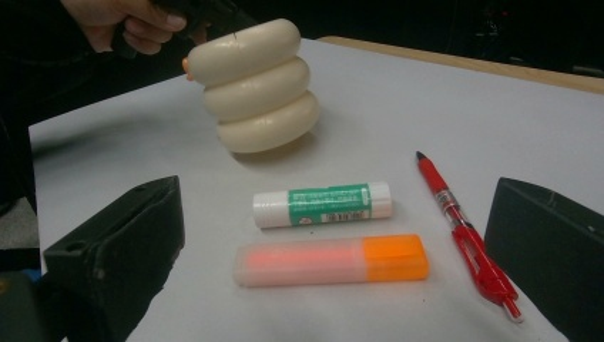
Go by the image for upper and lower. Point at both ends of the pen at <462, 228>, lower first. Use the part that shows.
<515, 323> and <418, 151>
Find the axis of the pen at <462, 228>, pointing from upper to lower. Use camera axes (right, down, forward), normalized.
(0.01, 0.60, -0.80)
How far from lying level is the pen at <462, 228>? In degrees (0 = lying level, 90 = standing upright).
0°
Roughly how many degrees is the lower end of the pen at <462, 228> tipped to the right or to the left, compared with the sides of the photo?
29° right
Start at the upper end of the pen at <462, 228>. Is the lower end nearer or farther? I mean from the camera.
nearer
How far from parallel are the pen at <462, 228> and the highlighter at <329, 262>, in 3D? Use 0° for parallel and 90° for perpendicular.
88°
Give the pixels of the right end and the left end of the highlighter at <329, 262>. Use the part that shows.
<427, 255> and <234, 268>
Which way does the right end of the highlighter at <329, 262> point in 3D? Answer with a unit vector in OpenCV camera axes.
(0.99, -0.10, -0.10)
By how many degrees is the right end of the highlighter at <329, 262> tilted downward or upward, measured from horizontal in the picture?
4° up
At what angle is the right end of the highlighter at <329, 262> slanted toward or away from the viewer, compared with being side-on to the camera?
3° toward
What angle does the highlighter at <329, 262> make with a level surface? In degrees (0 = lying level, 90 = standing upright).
1°
